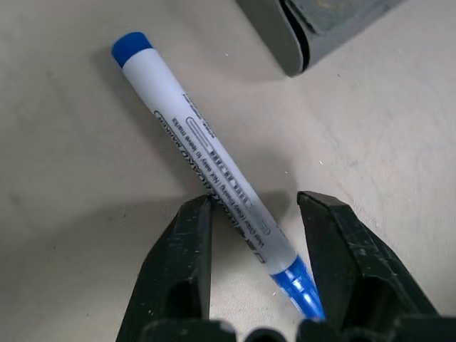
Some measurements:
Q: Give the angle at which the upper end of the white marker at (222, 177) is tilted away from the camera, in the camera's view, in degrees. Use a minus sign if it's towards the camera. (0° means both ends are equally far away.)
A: -7
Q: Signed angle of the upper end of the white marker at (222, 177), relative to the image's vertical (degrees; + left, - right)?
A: 35
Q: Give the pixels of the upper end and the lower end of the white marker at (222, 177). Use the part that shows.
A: (124, 36) and (322, 319)
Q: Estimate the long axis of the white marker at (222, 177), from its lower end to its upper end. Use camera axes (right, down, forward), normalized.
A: (-0.57, -0.82, -0.09)
